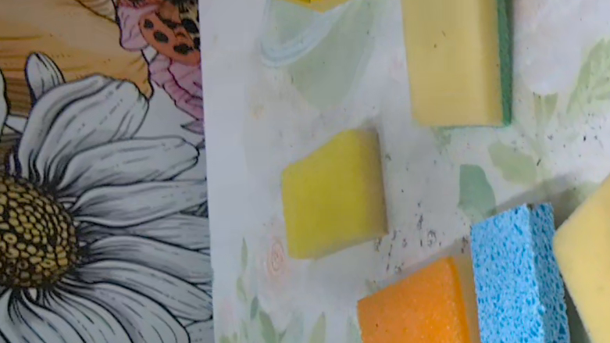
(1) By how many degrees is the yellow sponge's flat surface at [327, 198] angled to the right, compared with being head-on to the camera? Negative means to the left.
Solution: -65
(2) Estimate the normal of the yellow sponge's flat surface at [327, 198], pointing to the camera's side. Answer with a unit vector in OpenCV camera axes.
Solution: [-0.92, -0.02, -0.40]
